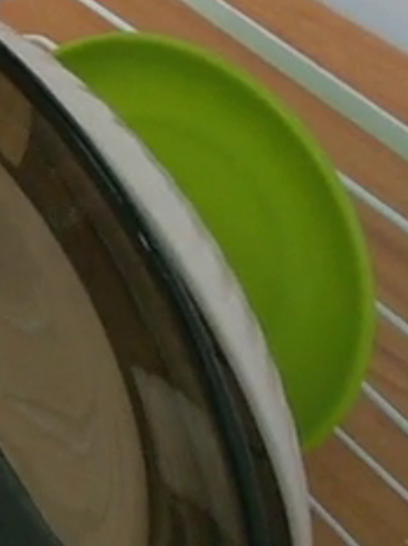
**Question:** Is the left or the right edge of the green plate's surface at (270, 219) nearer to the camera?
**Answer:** Right

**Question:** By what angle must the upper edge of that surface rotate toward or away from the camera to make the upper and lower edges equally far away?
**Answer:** Turn it away from the camera by 14°

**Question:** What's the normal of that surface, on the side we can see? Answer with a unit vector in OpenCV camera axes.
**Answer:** [-0.58, 0.24, -0.78]

